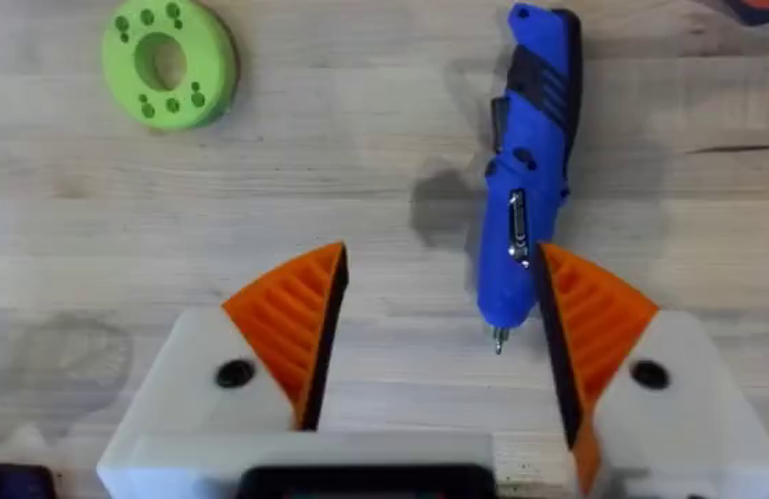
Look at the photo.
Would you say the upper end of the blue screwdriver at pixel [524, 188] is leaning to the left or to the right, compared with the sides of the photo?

to the right

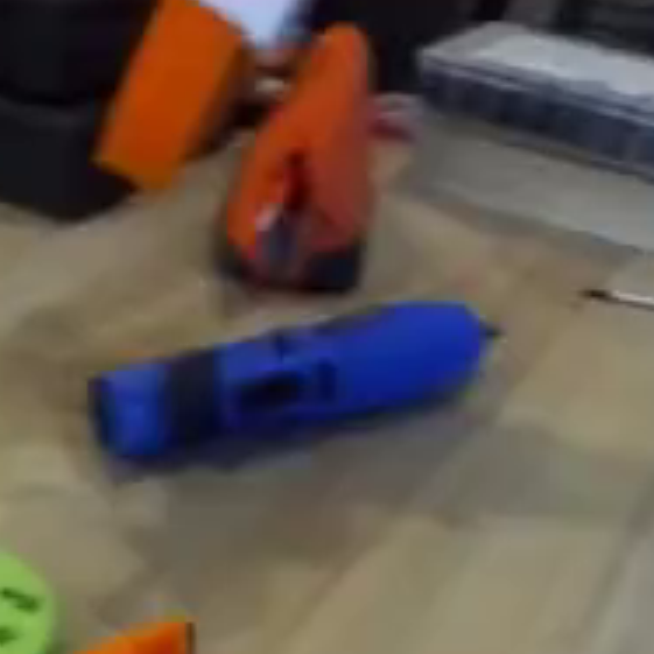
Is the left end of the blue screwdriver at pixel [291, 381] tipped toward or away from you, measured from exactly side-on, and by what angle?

32 deg toward me

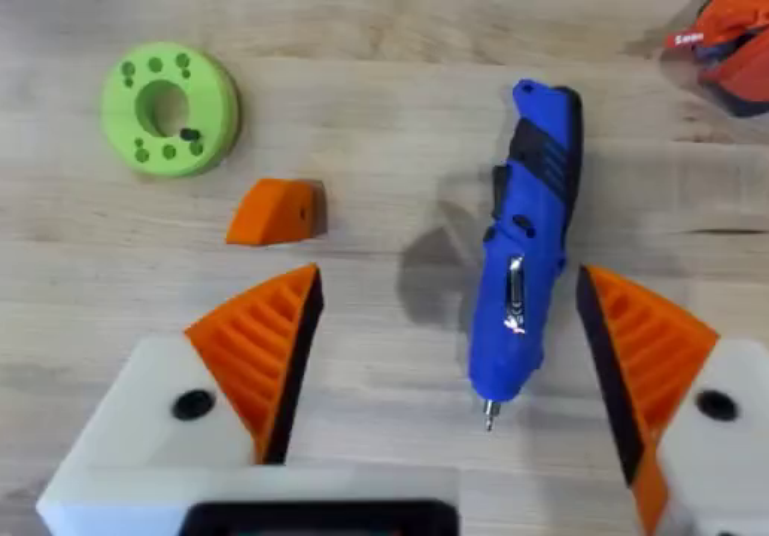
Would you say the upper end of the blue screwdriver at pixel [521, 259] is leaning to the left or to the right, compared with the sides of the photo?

to the right

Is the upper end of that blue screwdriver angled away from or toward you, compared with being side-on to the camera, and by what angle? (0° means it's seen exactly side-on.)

1 deg toward me

